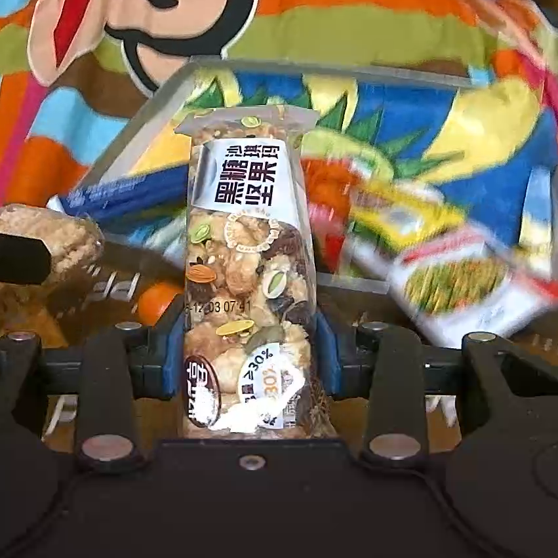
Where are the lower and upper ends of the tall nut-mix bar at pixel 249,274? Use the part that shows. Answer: 255,441 and 243,107
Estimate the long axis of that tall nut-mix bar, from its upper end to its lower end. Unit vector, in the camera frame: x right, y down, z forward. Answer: [0.06, 0.89, -0.45]
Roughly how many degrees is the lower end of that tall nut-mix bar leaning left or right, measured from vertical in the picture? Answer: 2 degrees right
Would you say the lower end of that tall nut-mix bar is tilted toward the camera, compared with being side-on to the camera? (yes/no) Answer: yes
